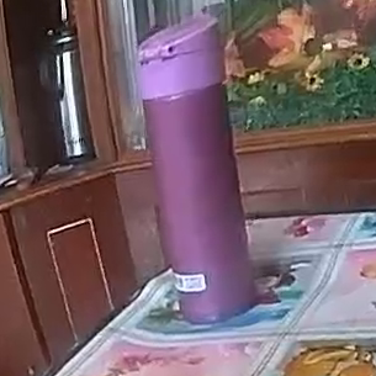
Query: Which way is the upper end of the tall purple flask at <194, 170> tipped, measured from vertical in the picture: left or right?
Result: left
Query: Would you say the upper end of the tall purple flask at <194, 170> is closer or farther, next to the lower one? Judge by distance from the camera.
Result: closer
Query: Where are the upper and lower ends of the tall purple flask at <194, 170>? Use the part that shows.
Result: <172, 21> and <225, 319>
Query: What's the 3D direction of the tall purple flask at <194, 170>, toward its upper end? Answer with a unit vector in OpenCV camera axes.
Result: (-0.22, -0.96, -0.20)
